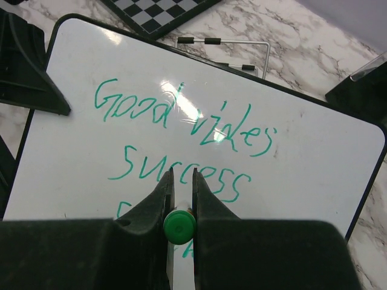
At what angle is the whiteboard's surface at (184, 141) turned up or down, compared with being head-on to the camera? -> 2 degrees down
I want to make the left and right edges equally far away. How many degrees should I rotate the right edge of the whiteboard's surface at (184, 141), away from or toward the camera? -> Turn it 4 degrees away from the camera
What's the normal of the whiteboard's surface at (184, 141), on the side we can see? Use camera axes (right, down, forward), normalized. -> x=-0.04, y=0.05, z=-1.00
